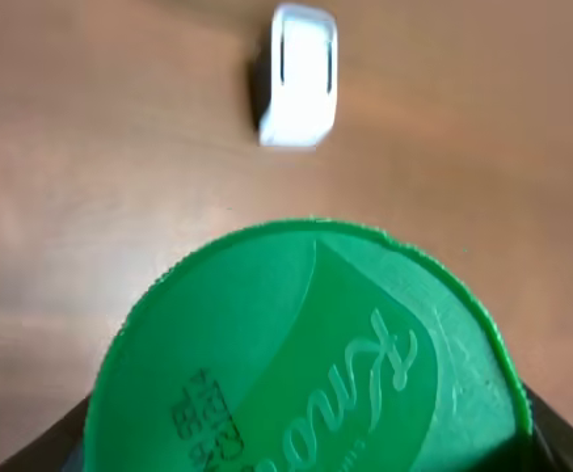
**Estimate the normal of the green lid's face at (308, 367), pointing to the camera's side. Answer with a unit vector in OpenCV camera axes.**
(0.02, -0.33, -0.94)

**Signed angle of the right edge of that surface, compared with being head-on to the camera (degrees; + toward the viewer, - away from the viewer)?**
-4

